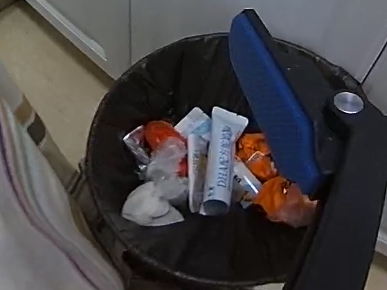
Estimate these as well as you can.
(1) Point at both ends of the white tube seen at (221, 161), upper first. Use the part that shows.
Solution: (228, 107) and (213, 215)
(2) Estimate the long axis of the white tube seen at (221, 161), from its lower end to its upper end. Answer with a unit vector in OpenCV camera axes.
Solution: x=0.13, y=-0.74, z=0.66
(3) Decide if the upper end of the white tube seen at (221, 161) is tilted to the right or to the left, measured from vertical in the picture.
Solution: right
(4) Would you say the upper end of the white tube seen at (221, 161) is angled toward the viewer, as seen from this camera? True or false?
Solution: false
